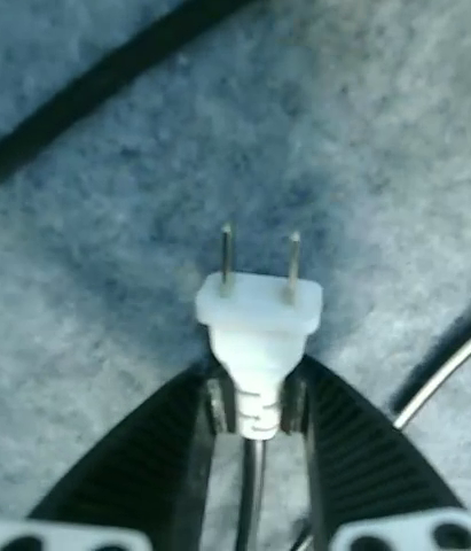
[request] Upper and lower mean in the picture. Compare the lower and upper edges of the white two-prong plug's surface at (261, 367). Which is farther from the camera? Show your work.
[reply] Normal (right, down, forward): (-0.12, 0.54, -0.83)
Result: Lower
